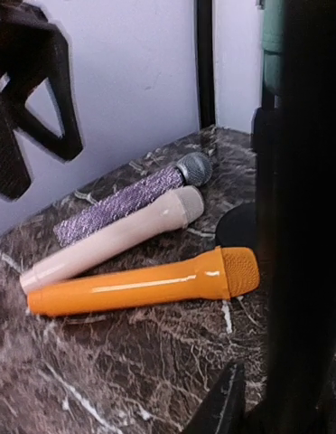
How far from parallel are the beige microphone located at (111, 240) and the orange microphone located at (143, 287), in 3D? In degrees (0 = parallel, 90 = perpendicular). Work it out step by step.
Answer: Ends: right (201, 196); left (22, 288)
Axis, left to right (right, down, forward): x=0.87, y=-0.42, z=0.25
Other ends: right (257, 265); left (28, 304)
Other axis, left to right: x=0.97, y=-0.18, z=-0.17
Result: 29 deg
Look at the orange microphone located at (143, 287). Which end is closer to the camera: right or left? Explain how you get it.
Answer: Ends: left (28, 304); right (257, 265)
Axis, right to left (right, down, forward): x=-0.97, y=0.18, z=0.17
Result: Right
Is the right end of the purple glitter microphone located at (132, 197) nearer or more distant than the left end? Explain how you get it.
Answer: Ends: right (208, 159); left (58, 240)
Axis, left to right (right, down, forward): x=0.81, y=-0.47, z=0.36
Result: More distant
